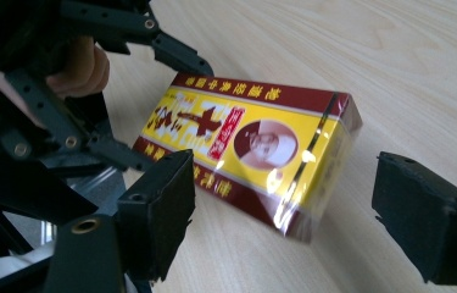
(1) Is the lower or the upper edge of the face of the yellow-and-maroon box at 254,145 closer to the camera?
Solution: Lower
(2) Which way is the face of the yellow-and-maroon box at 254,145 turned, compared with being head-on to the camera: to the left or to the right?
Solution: Left
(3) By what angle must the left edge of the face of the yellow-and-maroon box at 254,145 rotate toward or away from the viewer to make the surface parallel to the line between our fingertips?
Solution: Turn it 30 deg toward the viewer
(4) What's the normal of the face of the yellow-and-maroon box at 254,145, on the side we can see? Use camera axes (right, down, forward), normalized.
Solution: (-0.57, -0.41, -0.71)
